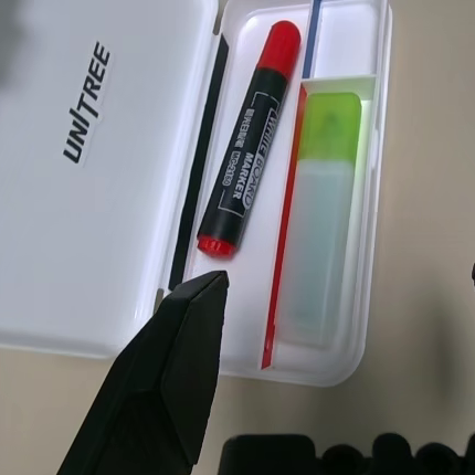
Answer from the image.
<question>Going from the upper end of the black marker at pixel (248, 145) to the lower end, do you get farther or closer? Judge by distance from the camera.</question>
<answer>Closer.</answer>
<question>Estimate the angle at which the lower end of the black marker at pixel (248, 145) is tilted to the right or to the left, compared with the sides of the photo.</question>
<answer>To the left by 18°.</answer>
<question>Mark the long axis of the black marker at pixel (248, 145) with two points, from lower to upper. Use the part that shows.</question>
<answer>(213, 256) and (288, 22)</answer>
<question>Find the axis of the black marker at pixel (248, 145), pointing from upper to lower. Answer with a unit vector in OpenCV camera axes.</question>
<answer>x=-0.29, y=0.93, z=-0.25</answer>
